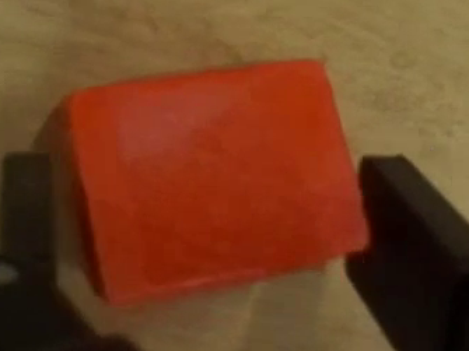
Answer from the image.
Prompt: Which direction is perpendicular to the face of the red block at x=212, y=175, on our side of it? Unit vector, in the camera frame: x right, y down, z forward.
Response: [0.29, -0.12, -0.95]

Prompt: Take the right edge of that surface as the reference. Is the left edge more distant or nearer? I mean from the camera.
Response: nearer

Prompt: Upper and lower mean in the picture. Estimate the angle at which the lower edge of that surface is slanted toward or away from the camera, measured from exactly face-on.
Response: 7° toward

